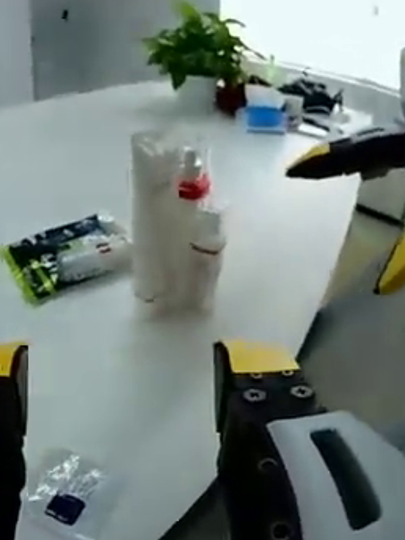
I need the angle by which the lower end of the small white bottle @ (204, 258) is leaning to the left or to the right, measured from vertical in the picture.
to the left by 8°
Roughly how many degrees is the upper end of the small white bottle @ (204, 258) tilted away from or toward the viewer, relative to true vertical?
away from the viewer by 3°
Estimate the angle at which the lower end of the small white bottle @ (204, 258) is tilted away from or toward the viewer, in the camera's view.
away from the viewer by 35°
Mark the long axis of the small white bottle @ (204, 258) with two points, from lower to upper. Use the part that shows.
(196, 311) and (210, 204)
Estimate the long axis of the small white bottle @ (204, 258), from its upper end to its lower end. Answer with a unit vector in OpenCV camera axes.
[-0.11, 0.80, 0.59]
